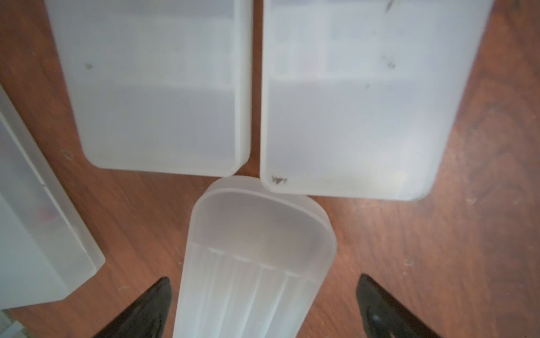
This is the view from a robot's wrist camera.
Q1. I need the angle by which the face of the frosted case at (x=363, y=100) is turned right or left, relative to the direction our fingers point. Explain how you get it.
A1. Normal (right, down, forward): [-0.04, 0.27, -0.96]
Fingers: [-0.02, -0.43, 0.90]
Result: 4 degrees left.

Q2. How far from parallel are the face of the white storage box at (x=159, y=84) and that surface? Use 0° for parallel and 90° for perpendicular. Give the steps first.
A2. Normal (right, down, forward): [-0.05, 0.25, -0.97]
Other normal: [-0.04, 0.27, -0.96]
Result: 1 degree.

